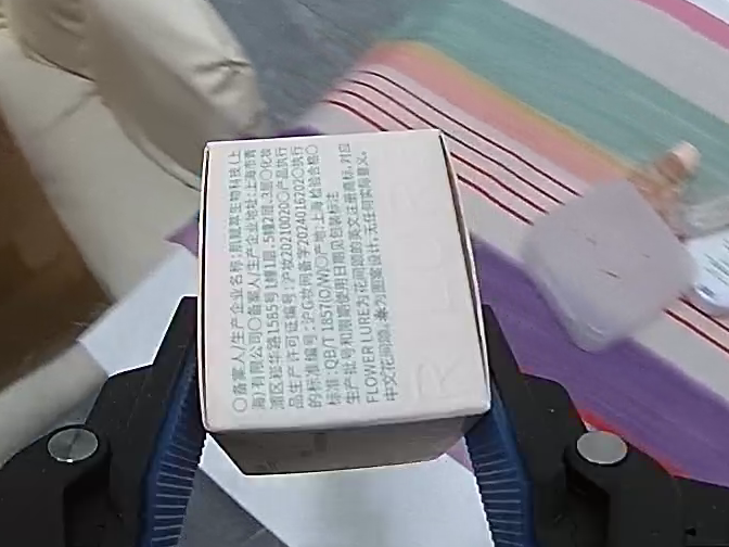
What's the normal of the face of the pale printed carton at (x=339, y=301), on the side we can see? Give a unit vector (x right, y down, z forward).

x=0.05, y=-0.40, z=-0.92

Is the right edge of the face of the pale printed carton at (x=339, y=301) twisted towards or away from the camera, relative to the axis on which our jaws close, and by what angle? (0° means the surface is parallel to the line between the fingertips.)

0°

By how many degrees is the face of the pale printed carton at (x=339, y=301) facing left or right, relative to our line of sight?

right by 1°

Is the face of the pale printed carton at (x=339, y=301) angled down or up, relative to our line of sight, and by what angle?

up by 21°

